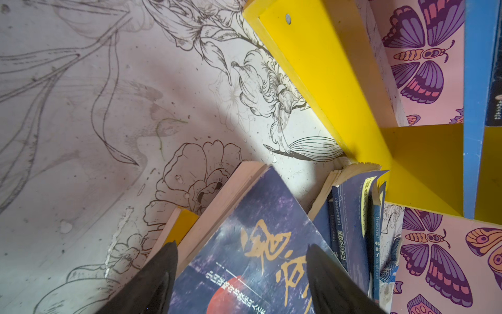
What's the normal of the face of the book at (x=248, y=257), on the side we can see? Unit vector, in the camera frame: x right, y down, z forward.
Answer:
[0.51, 0.16, -0.85]
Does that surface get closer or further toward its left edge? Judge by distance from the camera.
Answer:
Closer.
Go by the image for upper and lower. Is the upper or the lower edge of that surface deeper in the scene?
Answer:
The lower edge.
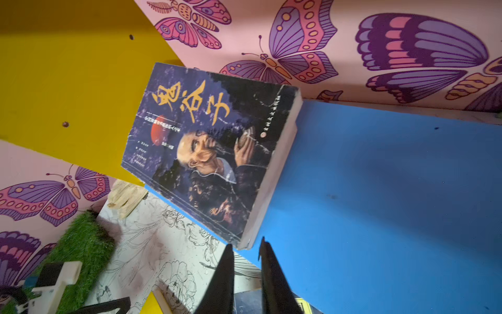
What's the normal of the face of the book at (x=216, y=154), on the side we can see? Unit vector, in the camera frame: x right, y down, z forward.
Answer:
[-0.41, -0.24, -0.88]
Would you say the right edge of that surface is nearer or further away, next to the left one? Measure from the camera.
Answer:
Nearer.
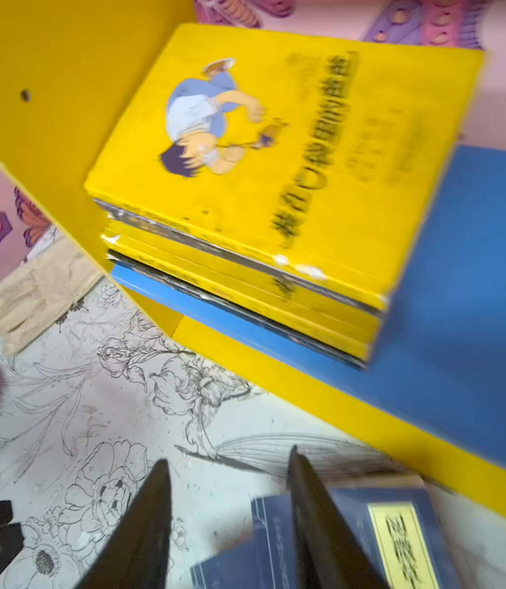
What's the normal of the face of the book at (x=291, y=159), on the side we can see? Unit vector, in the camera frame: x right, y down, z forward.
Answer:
[-0.25, -0.36, -0.90]
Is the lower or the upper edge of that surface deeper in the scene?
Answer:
The upper edge.
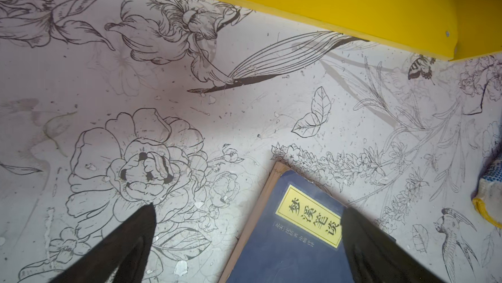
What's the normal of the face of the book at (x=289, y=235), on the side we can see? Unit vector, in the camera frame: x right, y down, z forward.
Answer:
[0.33, 0.16, -0.93]
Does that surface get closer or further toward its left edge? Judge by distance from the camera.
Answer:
Closer.
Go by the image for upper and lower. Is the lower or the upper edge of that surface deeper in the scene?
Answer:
The lower edge.
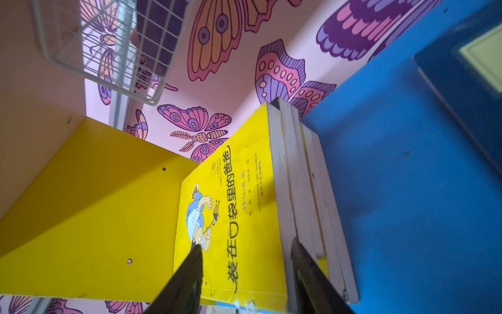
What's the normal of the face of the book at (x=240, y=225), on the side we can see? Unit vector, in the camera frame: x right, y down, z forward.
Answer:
[-0.80, -0.27, -0.54]
